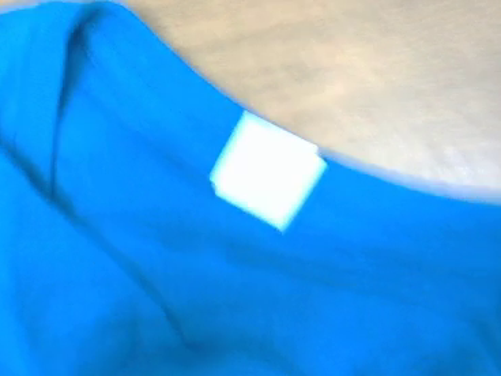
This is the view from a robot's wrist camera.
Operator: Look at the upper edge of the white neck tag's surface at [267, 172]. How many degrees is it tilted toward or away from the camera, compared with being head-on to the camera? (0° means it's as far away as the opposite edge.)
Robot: Away by 3°.
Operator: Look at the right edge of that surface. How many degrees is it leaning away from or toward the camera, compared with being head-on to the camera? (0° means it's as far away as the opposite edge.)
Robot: Away by 1°.
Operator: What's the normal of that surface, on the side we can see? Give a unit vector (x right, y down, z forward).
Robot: [-0.01, -0.02, -1.00]
